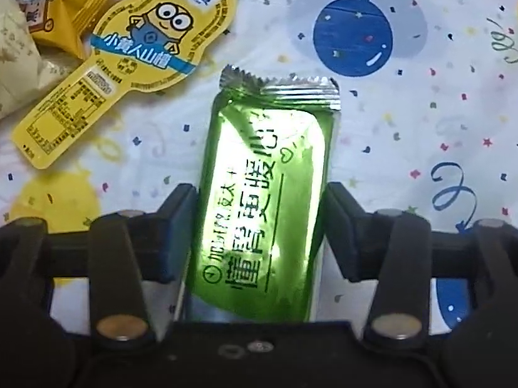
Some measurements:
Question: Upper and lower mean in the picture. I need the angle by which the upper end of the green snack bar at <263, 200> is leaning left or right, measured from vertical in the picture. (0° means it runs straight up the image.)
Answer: 8 degrees right

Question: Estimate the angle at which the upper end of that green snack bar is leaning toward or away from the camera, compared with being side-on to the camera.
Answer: 13 degrees away

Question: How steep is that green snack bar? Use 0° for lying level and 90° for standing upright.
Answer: 3 degrees

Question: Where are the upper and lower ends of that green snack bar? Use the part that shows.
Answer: <280, 71> and <245, 329>

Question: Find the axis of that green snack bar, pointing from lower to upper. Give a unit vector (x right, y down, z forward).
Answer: [0.13, -0.97, 0.21]

